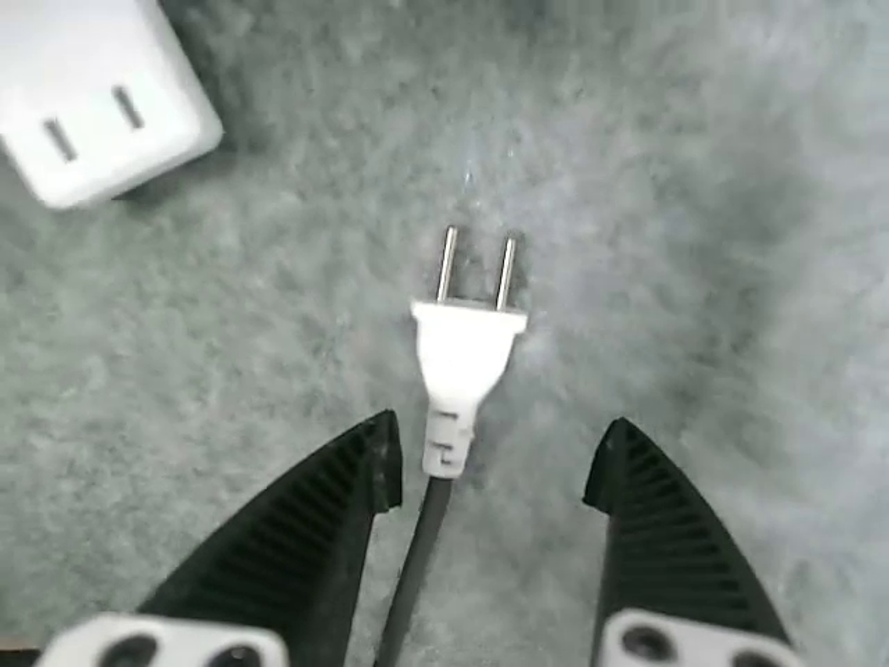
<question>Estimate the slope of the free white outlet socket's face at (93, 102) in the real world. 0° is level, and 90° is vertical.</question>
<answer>5°</answer>
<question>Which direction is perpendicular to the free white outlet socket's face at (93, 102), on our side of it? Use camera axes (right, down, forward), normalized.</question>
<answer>(0.23, 0.25, -0.94)</answer>
